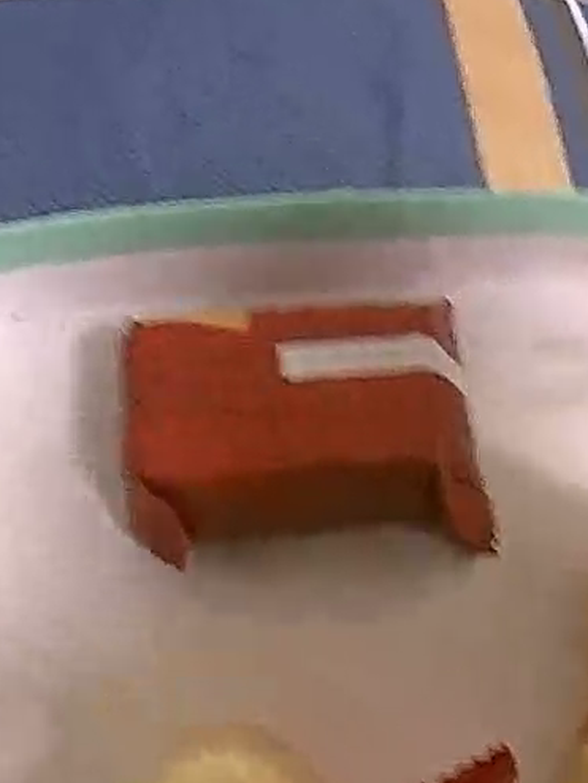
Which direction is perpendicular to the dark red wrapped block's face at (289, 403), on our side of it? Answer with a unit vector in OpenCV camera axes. (0.06, -0.55, -0.83)
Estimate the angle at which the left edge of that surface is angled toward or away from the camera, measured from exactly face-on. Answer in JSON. {"direction": "toward", "degrees": 4}
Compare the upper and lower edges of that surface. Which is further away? the upper edge
